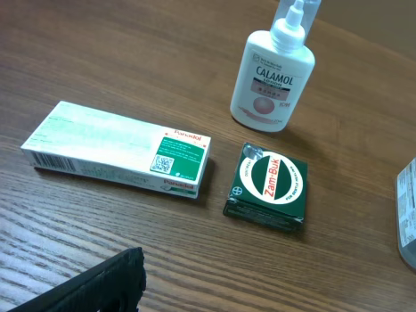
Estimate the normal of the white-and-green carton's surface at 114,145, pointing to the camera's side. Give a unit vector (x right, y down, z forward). x=0.07, y=-0.60, z=-0.80
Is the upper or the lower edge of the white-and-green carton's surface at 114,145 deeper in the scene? upper
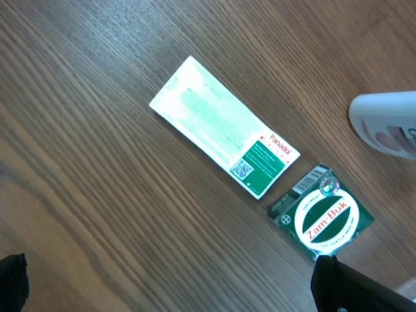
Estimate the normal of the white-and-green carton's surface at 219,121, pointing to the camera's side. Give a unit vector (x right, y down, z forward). x=0.06, y=0.13, z=-0.99
